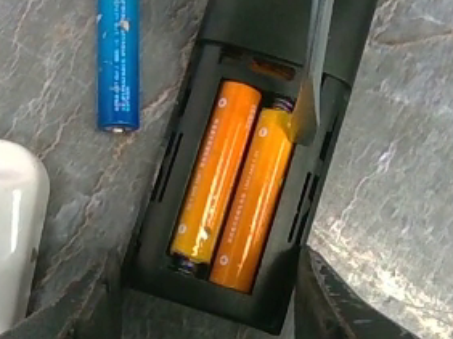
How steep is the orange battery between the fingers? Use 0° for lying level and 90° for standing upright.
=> 1°
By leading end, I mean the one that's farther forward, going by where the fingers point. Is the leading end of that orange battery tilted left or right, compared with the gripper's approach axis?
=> right
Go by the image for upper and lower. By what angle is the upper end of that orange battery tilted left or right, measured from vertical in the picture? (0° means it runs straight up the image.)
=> right by 18°
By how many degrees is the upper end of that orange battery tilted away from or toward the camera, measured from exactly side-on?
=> away by 7°
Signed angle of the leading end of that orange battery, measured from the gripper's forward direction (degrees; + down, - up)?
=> -34
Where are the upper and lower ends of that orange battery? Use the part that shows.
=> x=244, y=84 and x=183, y=270
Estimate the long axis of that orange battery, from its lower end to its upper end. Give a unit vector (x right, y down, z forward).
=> [0.30, -0.94, 0.14]
